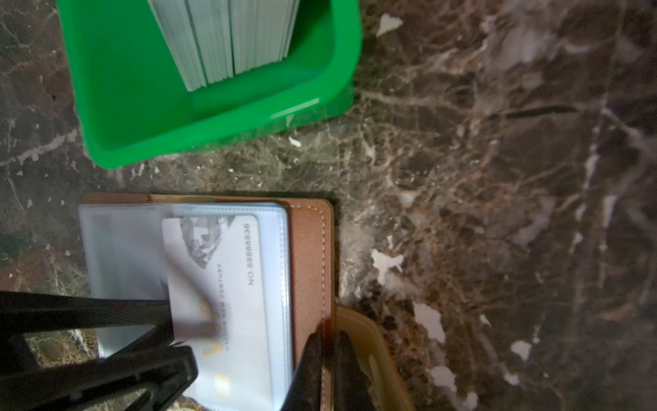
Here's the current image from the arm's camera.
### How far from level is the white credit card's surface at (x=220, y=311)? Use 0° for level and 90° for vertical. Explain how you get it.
Normal (right, down, forward): [-0.28, 0.07, -0.96]
Up: [-0.33, 0.07, -0.94]
Result: 3°.

